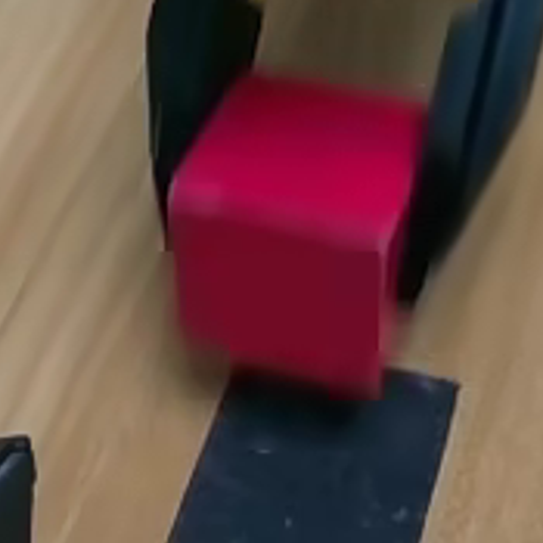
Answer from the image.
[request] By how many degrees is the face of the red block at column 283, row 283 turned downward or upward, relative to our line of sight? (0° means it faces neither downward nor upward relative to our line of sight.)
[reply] Down by 36°.
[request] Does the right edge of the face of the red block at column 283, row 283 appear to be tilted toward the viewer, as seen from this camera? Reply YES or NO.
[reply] YES
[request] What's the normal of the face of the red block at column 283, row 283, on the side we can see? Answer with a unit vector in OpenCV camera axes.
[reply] [-0.35, 0.55, -0.76]
